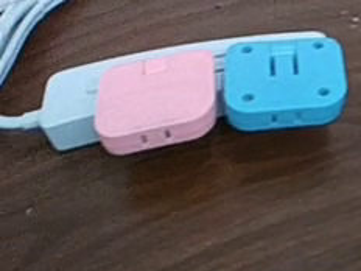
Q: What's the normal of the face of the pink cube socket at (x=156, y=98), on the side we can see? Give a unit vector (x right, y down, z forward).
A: (-0.17, -0.61, -0.78)
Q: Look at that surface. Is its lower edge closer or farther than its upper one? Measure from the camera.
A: closer
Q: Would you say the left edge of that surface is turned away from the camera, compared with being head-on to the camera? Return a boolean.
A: true
